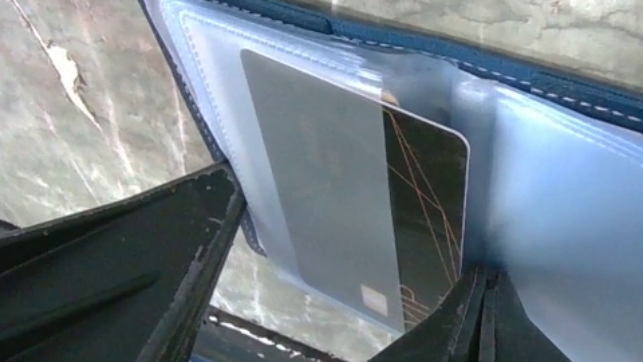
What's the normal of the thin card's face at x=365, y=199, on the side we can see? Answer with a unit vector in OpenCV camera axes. [-0.61, 0.61, -0.51]
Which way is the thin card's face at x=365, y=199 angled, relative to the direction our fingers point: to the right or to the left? to the left
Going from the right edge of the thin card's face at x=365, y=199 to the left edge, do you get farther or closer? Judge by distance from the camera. farther
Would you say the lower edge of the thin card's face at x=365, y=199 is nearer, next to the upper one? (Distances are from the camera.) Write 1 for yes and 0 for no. 0
